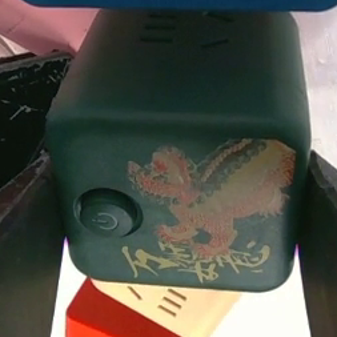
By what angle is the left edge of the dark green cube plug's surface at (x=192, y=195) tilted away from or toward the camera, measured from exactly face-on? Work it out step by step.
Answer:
Normal (right, down, forward): x=-0.12, y=0.60, z=-0.79
Result: Away by 7°
